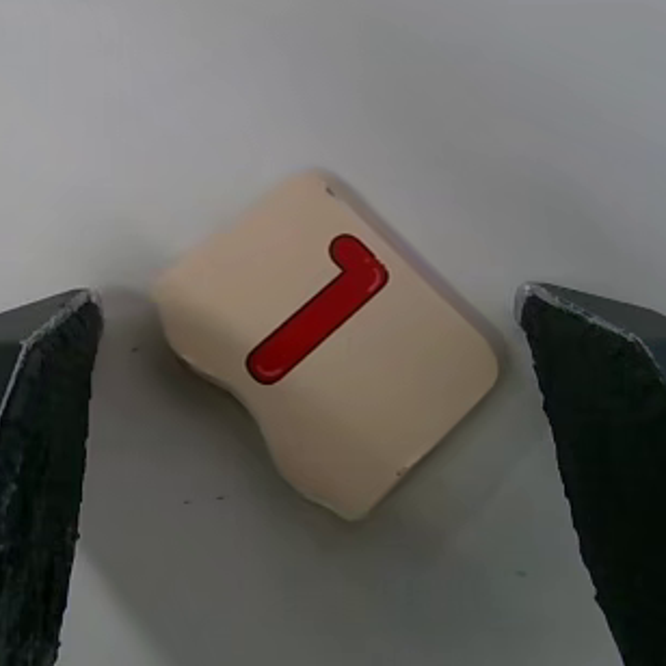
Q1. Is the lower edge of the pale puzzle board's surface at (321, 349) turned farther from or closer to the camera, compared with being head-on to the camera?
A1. Closer.

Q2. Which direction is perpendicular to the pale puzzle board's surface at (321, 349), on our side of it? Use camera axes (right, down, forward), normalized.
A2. x=0.11, y=-0.33, z=-0.94

